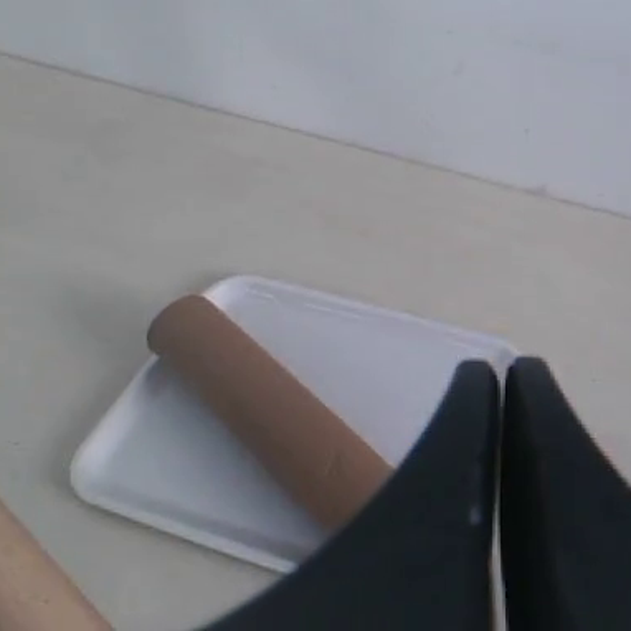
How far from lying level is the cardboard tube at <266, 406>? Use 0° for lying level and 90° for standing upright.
1°
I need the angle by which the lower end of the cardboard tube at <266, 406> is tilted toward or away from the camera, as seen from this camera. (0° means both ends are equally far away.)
Toward by 36°
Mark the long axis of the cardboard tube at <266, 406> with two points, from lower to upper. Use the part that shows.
<361, 508> and <169, 305>
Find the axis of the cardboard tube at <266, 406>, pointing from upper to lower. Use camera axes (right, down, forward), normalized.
x=0.59, y=0.54, z=-0.60
